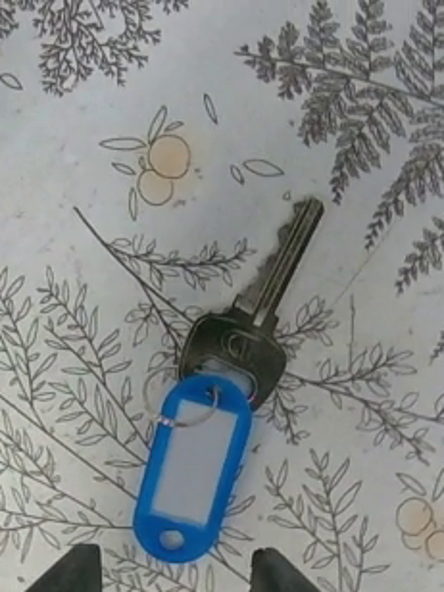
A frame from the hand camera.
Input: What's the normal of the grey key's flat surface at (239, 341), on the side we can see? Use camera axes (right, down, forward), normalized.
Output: (-0.03, -0.03, -1.00)
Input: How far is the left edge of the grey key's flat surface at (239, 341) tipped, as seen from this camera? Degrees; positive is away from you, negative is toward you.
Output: 0
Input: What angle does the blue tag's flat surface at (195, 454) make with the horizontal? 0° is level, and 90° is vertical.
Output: 6 degrees.
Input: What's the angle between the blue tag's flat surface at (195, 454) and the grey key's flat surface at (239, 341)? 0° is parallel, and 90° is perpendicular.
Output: 6 degrees.
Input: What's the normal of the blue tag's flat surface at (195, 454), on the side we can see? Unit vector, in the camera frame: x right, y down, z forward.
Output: (0.02, 0.06, -1.00)
